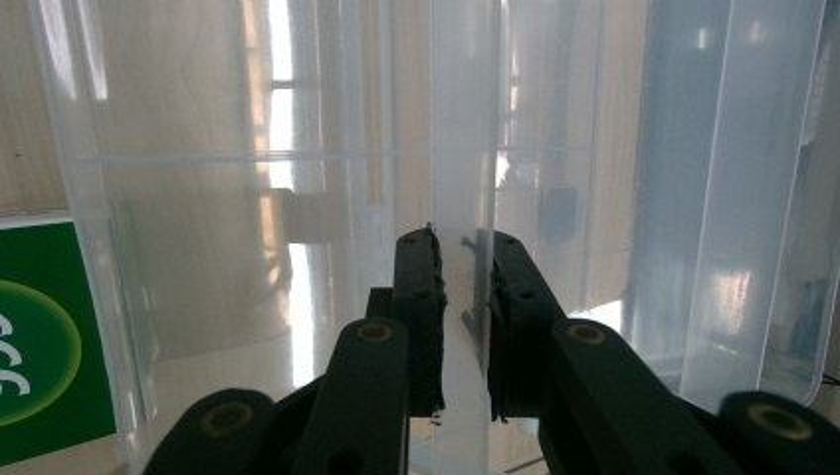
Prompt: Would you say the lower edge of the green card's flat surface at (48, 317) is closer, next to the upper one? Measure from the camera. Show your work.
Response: Normal (right, down, forward): (0.40, 0.14, -0.90)
Result: no

